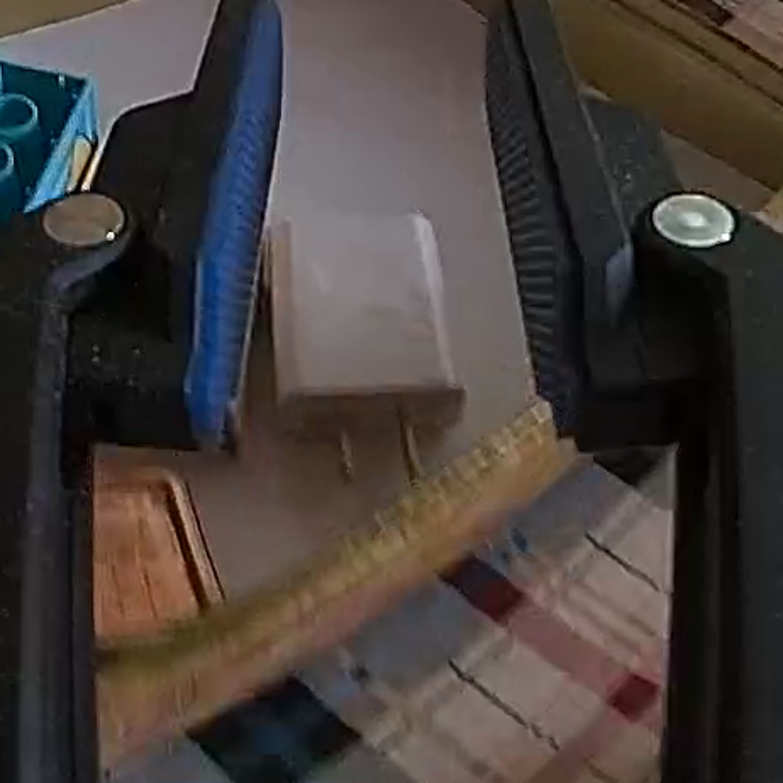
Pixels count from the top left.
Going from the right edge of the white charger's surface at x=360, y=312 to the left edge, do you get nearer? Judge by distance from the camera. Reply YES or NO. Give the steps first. Normal (right, down, forward): (0.13, -0.52, -0.84)
Result: YES
